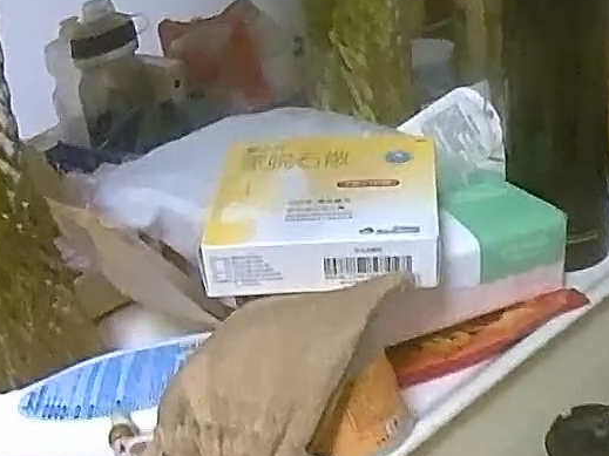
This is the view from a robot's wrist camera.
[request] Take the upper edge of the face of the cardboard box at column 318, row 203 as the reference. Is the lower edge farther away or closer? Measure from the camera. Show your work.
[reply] Normal (right, down, forward): [-0.09, -0.83, -0.55]
Result: Closer
